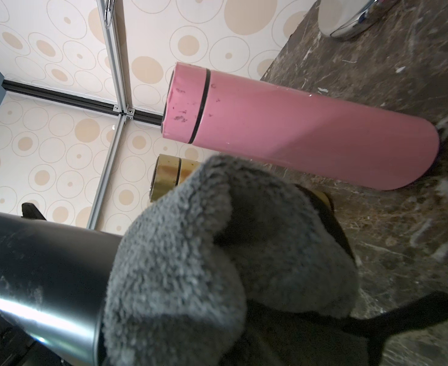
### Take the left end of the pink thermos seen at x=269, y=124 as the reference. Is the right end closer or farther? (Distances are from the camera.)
farther

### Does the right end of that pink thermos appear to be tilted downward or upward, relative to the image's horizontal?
downward

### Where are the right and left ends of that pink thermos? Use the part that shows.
x=430, y=166 and x=166, y=97

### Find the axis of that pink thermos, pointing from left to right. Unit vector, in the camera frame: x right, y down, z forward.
[0.92, 0.23, 0.32]

